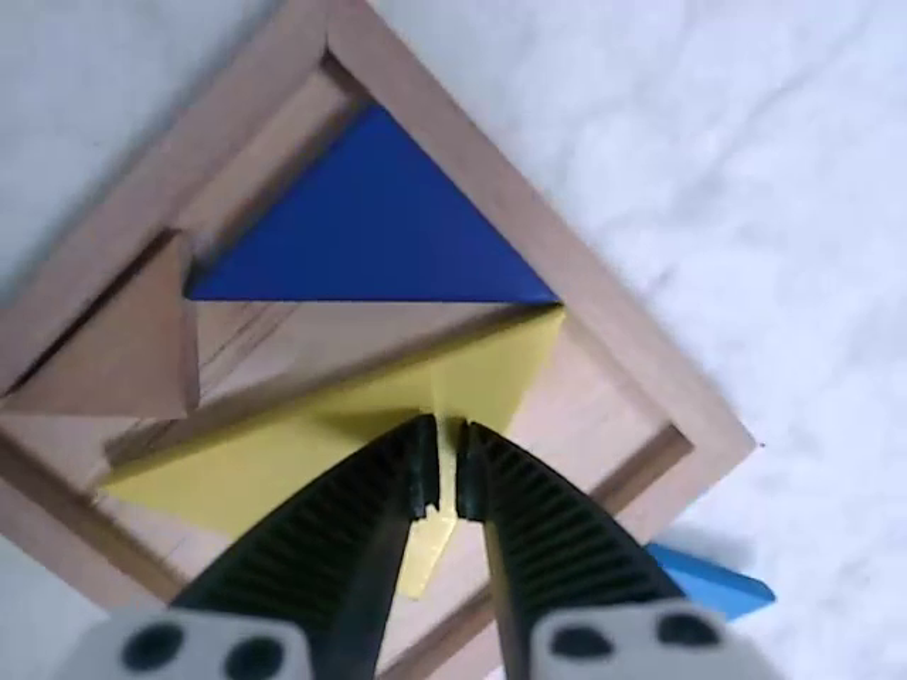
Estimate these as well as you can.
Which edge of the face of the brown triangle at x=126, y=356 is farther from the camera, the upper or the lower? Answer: Lower.
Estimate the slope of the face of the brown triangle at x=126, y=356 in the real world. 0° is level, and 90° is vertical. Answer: 3 deg.
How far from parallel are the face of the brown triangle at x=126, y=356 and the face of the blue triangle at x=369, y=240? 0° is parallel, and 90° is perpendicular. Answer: 3 deg.
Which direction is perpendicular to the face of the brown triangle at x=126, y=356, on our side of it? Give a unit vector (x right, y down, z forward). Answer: [0.01, 0.30, -0.95]
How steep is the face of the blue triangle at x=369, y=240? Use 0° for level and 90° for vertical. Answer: 0 deg.
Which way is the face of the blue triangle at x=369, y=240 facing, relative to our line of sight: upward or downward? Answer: Down.
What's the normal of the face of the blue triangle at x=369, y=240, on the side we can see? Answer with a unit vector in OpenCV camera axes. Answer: [0.06, 0.30, -0.95]
